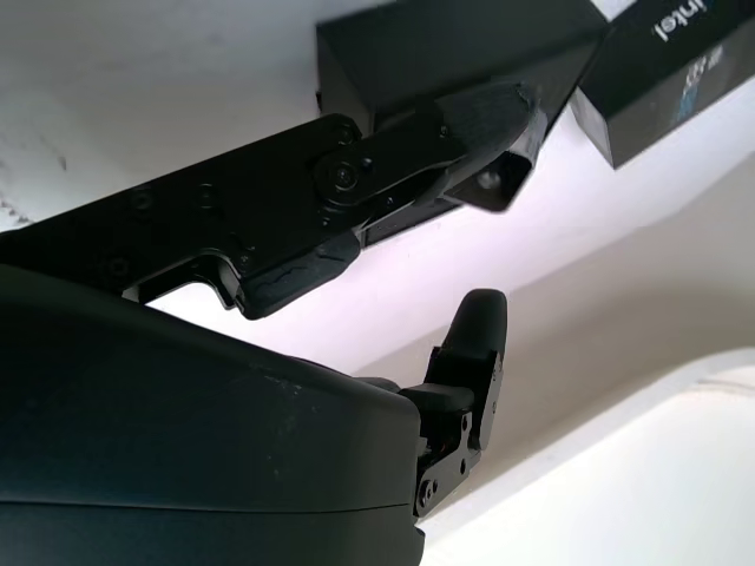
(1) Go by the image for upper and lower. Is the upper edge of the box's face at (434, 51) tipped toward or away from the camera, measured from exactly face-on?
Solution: Away.
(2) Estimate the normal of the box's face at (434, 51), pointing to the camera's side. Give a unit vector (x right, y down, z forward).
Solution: (0.07, -0.38, -0.92)
